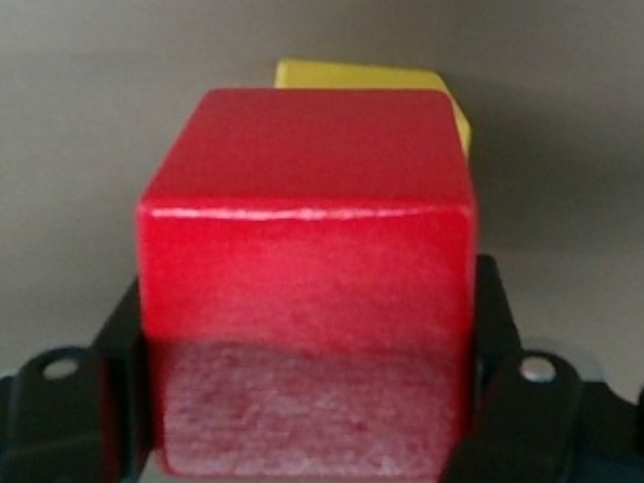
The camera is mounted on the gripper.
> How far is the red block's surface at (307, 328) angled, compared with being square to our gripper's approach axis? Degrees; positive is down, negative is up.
5
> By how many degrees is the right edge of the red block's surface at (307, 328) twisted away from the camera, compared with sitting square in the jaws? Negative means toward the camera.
0
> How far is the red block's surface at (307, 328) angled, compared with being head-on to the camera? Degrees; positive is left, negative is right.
4
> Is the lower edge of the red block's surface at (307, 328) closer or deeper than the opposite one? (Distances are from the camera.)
deeper
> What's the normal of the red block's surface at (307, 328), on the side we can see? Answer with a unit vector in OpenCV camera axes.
x=-0.05, y=0.46, z=-0.89
